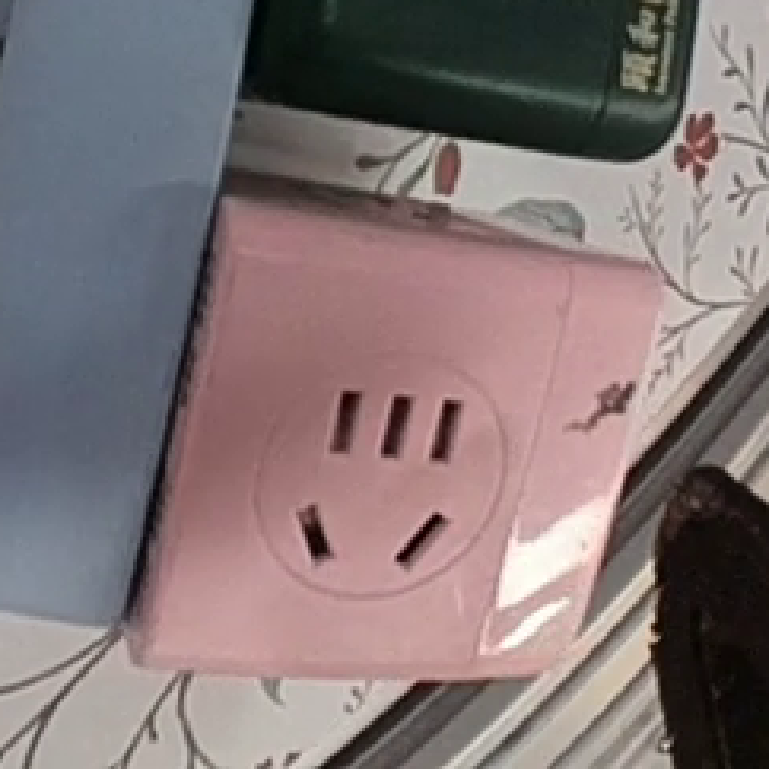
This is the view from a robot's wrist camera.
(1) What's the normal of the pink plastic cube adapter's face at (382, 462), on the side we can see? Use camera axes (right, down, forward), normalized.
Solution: [0.33, 0.28, -0.90]
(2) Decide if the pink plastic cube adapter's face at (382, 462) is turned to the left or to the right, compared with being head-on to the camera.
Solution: To the right
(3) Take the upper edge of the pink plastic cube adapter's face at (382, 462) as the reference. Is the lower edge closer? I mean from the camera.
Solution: No
